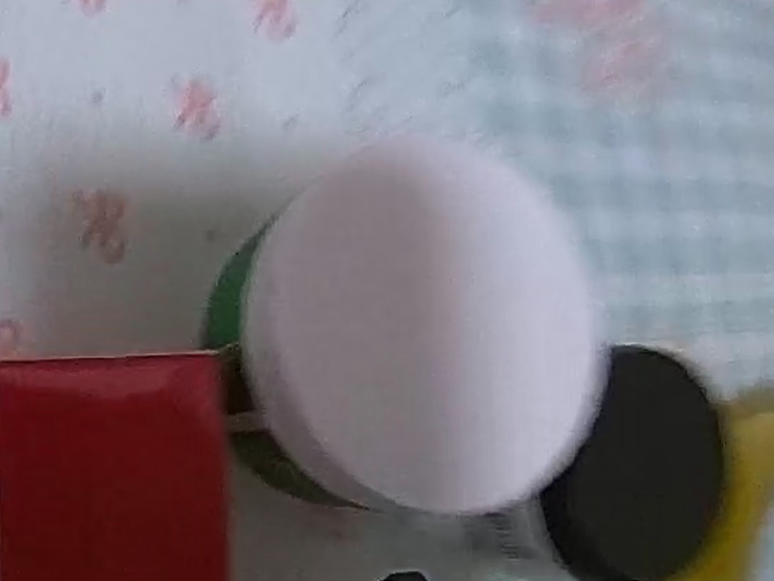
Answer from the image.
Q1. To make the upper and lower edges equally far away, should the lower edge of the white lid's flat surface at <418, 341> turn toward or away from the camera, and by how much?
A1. Turn it 8 degrees away from the camera

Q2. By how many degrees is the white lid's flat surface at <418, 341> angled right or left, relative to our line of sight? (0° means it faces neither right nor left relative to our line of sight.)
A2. 28 degrees right

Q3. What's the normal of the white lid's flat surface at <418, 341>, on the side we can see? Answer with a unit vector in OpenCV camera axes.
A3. x=0.44, y=-0.18, z=-0.88

